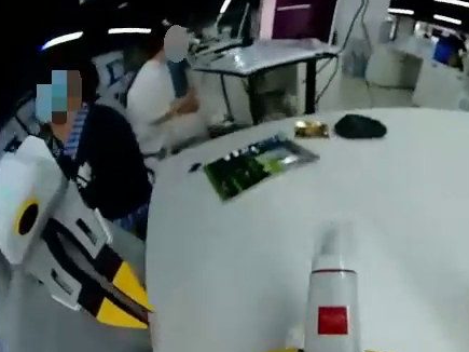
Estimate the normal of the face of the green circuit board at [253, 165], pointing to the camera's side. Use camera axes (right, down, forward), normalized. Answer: [-0.24, -0.78, -0.57]
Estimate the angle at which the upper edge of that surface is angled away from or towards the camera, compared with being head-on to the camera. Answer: 55° away from the camera.
